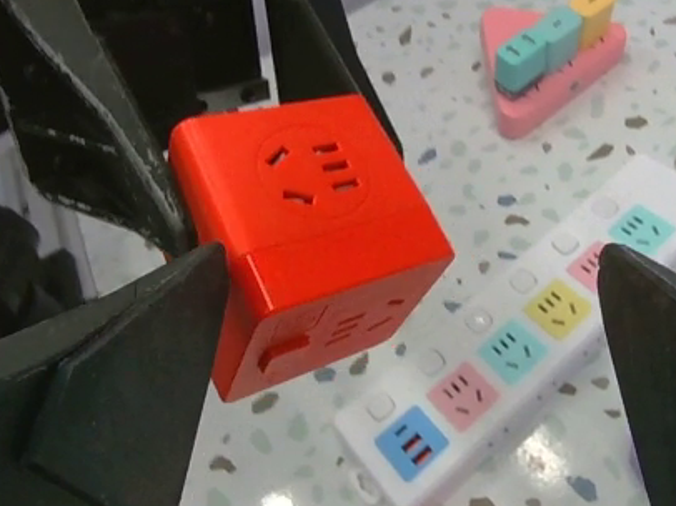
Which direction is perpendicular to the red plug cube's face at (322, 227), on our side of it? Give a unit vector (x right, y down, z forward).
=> [0.31, -0.45, -0.84]
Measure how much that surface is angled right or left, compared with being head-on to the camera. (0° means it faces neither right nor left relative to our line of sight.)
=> 19° right
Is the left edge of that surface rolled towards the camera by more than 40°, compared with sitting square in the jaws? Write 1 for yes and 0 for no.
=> 0
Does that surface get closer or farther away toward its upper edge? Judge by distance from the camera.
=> Farther away
